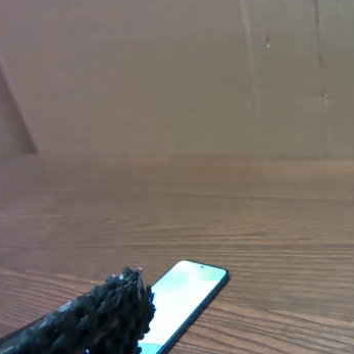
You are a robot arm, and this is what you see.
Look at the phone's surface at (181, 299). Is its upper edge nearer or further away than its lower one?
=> further away
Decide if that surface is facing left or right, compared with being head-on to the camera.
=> left
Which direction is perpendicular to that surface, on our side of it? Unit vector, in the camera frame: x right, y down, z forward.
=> x=-0.28, y=-0.89, z=-0.36
